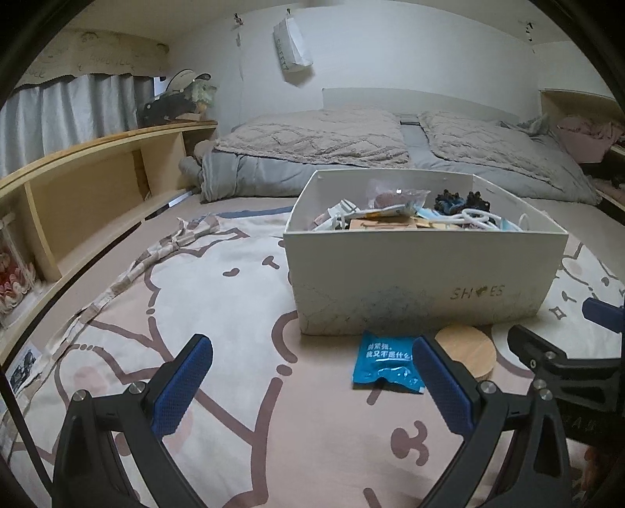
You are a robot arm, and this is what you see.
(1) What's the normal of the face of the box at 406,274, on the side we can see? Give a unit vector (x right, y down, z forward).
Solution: [-0.11, 0.51, -0.85]
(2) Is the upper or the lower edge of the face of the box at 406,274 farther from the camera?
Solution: The lower edge
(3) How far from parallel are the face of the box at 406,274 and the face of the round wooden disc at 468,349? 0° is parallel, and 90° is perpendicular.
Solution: 87°
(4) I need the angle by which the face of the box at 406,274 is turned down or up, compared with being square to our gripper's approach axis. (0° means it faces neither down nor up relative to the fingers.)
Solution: 19° down
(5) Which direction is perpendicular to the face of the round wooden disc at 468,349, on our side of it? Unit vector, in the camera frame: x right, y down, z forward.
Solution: [-0.07, -0.88, -0.46]
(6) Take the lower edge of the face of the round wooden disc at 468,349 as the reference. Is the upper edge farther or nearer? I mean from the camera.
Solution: Farther
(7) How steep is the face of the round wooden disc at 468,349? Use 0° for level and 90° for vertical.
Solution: 1°
